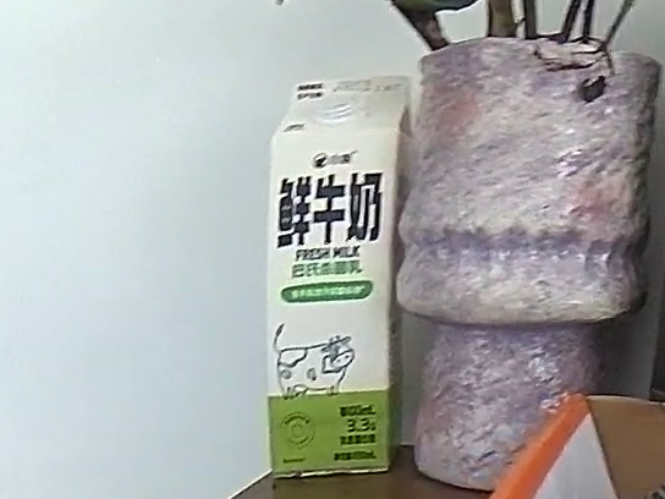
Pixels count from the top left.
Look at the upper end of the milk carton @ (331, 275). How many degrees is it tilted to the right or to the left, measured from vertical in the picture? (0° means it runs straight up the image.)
to the right by 1°

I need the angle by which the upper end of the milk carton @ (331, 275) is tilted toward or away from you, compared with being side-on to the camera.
toward me by 3°

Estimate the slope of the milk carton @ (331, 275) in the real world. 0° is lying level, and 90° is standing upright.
88°

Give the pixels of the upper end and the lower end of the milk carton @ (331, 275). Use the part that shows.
(341, 78) and (335, 473)

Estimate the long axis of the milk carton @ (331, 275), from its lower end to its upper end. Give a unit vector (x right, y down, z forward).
(-0.03, -1.00, -0.02)

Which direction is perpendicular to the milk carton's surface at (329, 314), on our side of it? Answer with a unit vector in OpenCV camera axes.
(-0.19, 0.03, -0.98)

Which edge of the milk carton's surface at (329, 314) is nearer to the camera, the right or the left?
the right edge

